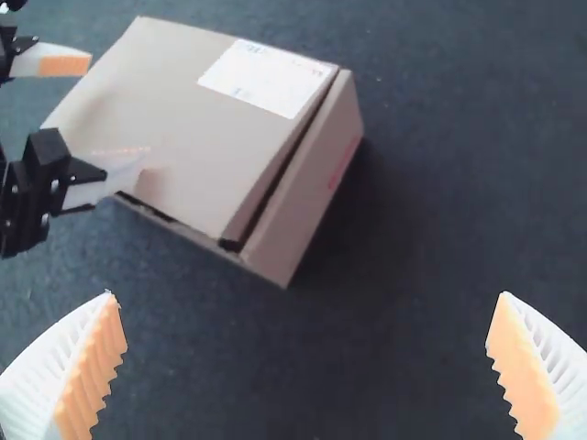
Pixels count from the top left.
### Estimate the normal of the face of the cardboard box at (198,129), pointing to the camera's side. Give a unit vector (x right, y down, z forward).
x=-0.19, y=-0.34, z=-0.92

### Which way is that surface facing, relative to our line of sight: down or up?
up

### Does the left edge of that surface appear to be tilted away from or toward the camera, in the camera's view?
away

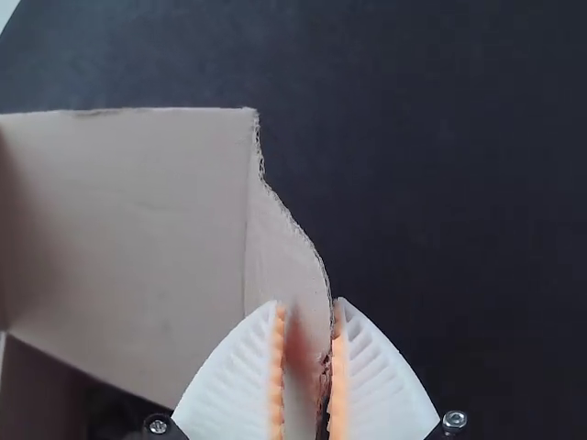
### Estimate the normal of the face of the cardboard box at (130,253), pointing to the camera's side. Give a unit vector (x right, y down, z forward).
x=-0.36, y=0.04, z=-0.93

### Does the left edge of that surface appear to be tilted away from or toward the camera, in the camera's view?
away

